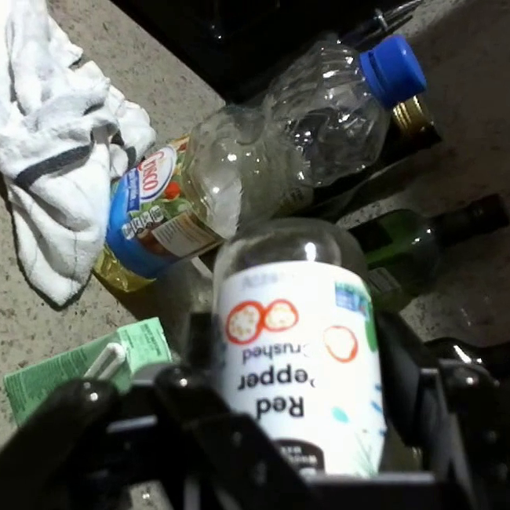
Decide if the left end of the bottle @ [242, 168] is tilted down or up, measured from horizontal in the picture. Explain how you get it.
Ends: left [89, 264]; right [415, 58]
Result: down
